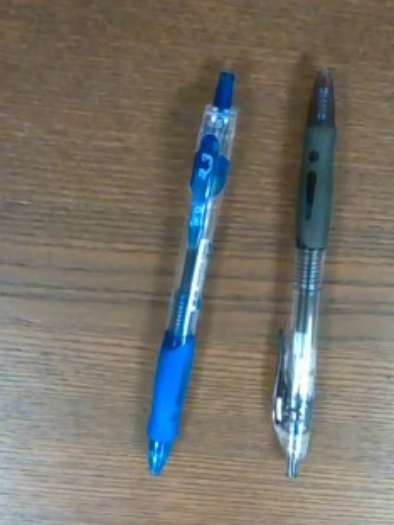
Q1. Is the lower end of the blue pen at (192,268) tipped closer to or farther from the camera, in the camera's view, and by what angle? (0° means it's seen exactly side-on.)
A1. 20 degrees farther

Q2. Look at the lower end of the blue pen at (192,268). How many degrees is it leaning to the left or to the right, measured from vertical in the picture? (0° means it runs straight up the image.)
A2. 10 degrees left

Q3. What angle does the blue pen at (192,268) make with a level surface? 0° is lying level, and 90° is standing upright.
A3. 2 degrees

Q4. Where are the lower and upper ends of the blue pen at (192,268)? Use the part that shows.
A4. (155,475) and (227,72)

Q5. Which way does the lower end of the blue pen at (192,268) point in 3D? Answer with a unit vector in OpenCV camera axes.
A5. (-0.17, 0.94, 0.29)

